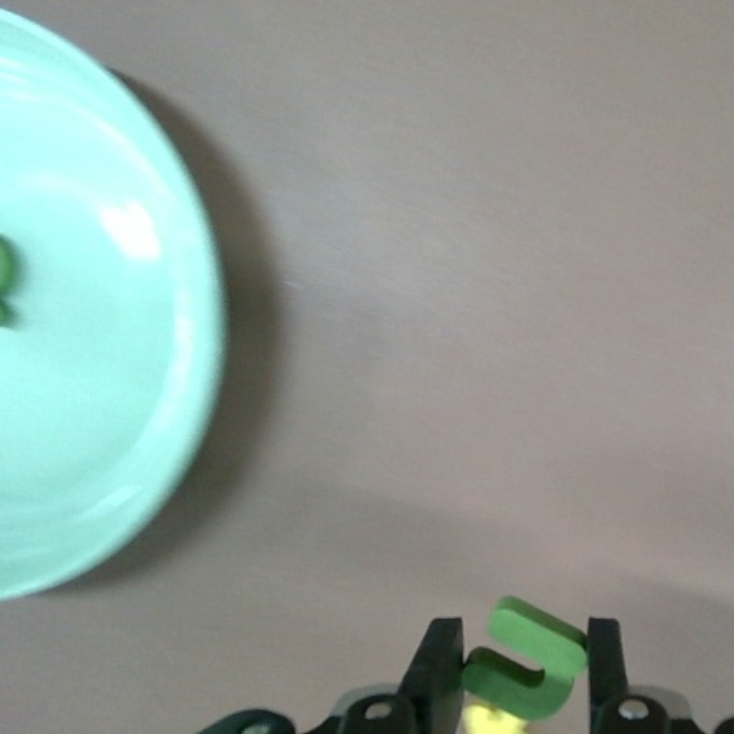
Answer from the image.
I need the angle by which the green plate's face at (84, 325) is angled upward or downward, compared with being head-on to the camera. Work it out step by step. Normal (right, down, forward): (-0.36, -0.01, -0.93)
Result: 3° up
